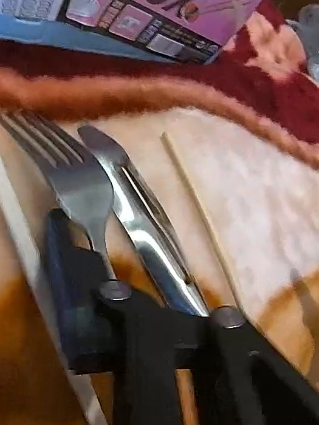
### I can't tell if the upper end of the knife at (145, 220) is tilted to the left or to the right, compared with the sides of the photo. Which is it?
Left

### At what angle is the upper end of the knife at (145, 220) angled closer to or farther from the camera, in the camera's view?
Farther by 7°

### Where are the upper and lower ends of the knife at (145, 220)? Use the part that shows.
(91, 119) and (194, 322)

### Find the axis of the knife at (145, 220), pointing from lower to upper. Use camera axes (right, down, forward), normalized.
(-0.48, -0.87, 0.11)

